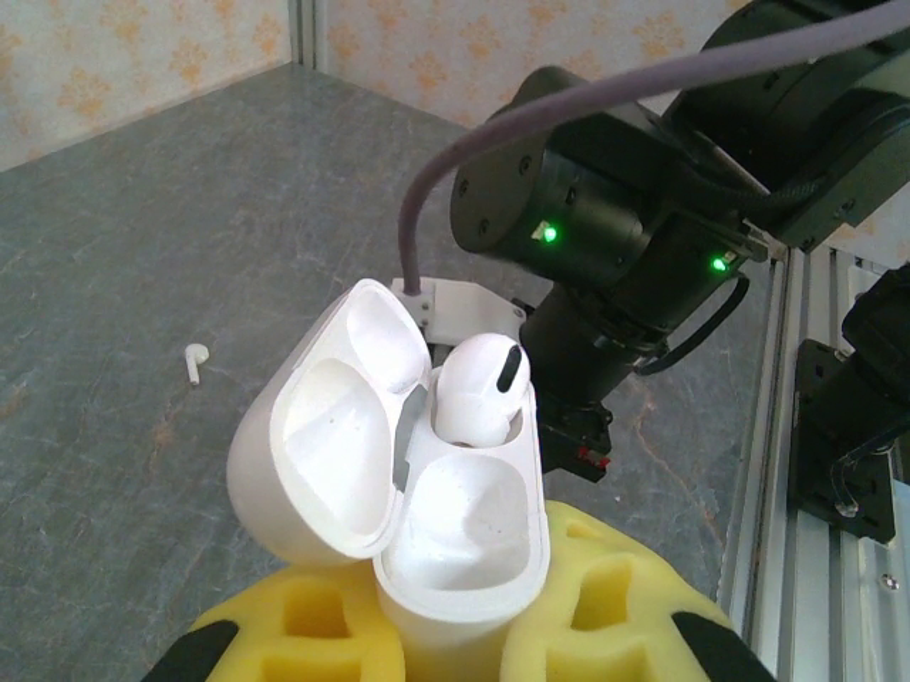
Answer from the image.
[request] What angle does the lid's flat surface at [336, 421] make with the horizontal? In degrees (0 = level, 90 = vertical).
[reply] 40°
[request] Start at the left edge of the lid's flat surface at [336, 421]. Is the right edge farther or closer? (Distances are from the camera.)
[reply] farther
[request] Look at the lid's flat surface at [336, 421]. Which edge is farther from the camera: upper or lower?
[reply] the upper edge
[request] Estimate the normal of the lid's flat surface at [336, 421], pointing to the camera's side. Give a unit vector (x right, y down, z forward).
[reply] (0.74, -0.56, -0.37)
